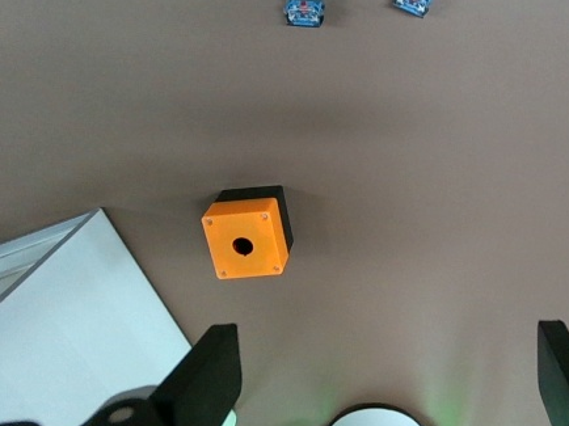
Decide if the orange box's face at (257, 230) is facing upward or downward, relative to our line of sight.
Downward.
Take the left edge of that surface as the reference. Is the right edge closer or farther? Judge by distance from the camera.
Closer.
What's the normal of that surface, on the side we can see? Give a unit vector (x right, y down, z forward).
(-0.20, 0.48, -0.85)
